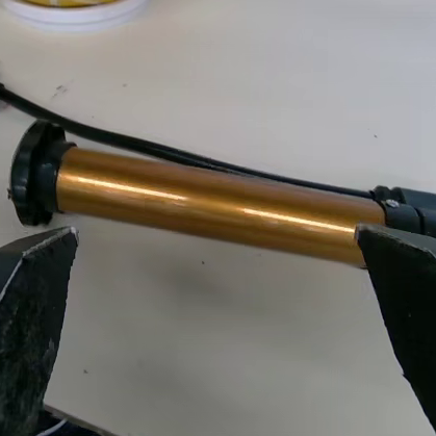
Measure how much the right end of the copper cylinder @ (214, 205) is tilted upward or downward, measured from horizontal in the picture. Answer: Down by 11 degrees.
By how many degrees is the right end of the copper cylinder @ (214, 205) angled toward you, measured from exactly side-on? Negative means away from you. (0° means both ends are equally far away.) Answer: -4
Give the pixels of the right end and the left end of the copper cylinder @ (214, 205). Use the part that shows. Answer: (381, 237) and (57, 176)
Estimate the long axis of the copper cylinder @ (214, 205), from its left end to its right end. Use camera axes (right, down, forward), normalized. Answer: [0.98, 0.18, 0.07]
